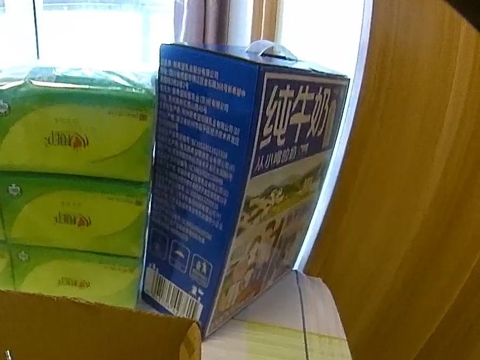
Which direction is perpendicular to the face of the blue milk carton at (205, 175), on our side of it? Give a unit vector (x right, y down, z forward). x=-0.49, y=0.24, z=-0.84
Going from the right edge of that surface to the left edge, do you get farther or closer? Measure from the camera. Farther
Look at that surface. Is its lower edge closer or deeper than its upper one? Deeper
